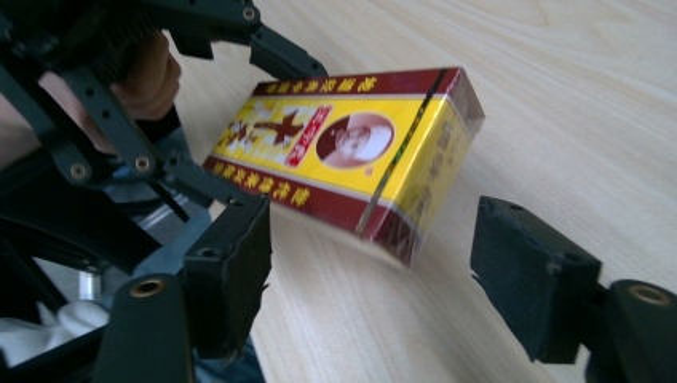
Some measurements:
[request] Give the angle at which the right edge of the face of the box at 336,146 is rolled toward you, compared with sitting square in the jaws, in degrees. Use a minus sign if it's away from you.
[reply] 36
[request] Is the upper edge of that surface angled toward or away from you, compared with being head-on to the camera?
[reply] away from me
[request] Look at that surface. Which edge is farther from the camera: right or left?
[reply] the left edge
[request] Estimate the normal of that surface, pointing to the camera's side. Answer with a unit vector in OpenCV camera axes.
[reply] (-0.57, -0.47, -0.67)
